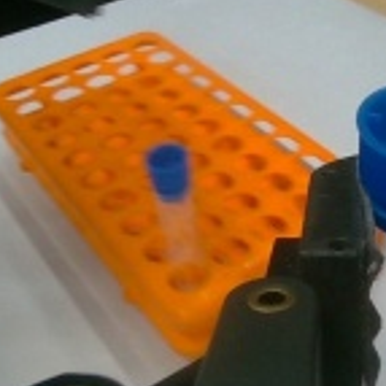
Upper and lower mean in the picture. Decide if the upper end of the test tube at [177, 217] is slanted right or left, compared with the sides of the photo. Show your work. Ends: upper [163, 144]; lower [191, 290]
Result: left
